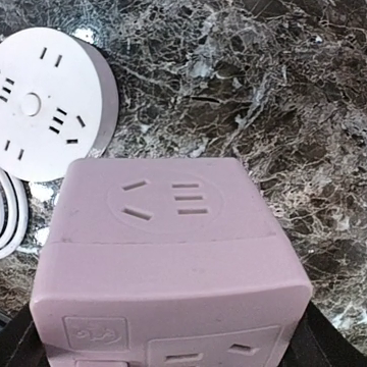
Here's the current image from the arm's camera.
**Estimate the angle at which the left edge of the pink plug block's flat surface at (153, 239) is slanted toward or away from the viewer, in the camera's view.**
2° toward the viewer

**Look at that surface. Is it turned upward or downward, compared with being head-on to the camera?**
upward

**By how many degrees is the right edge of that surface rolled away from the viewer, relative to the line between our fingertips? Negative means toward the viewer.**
3

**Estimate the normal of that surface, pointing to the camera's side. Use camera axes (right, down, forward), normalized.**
(0.07, -0.83, -0.56)

